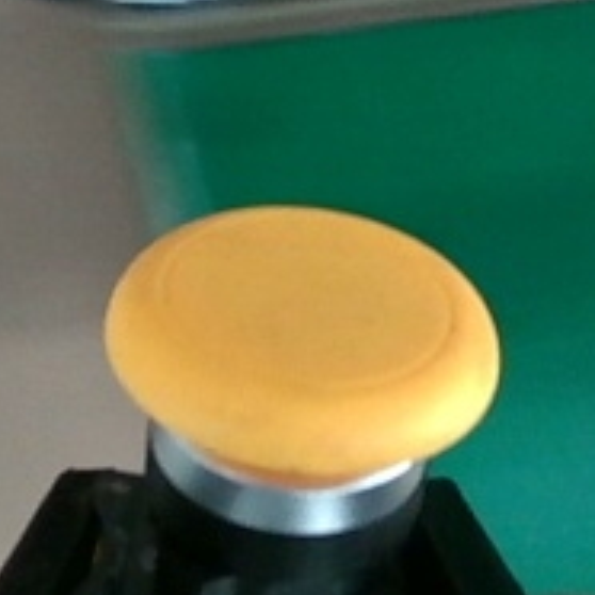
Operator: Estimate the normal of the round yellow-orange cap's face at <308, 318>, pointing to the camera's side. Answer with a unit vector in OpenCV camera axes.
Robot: (0.08, -0.71, -0.70)
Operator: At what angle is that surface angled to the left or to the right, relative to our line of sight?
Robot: 7 deg right
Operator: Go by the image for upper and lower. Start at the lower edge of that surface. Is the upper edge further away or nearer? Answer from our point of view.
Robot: Further away
